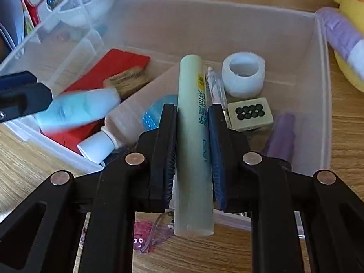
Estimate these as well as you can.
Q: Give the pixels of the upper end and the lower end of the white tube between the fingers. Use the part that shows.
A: [191, 55] and [194, 237]
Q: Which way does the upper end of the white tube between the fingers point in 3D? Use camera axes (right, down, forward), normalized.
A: x=0.01, y=-0.93, z=0.36
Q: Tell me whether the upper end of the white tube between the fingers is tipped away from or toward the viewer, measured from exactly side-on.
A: Away from the viewer.
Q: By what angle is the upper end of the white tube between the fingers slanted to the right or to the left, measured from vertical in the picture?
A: To the left by 1 degree.
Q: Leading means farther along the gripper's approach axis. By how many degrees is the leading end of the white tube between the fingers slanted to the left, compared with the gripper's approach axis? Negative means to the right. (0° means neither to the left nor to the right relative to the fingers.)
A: 1
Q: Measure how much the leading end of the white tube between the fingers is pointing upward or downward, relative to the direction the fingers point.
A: Upward by 35 degrees.
